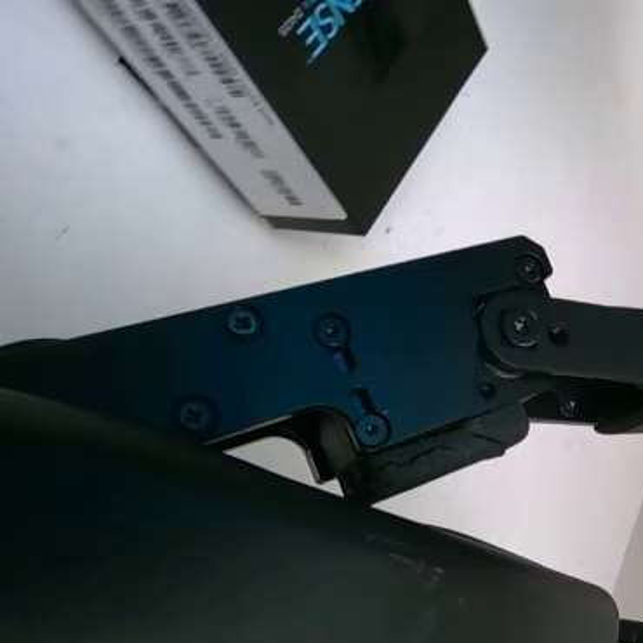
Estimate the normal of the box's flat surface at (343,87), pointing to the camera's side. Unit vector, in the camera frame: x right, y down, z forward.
(0.73, 0.13, -0.67)
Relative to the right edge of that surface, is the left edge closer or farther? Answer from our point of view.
closer
